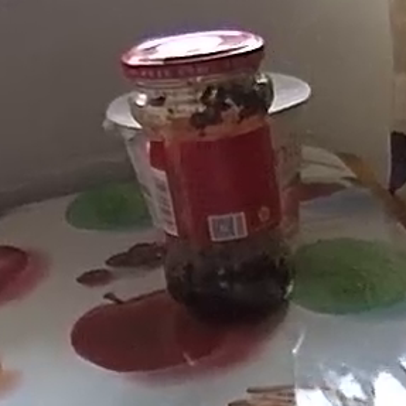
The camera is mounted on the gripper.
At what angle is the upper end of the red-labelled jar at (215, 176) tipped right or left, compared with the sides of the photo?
7 deg left
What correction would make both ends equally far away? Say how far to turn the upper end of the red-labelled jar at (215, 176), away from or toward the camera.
Turn it 20 deg away from the camera
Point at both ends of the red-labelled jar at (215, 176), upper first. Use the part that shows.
(195, 31) and (232, 322)
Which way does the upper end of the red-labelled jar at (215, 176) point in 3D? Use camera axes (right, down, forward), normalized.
[-0.11, -0.93, -0.36]
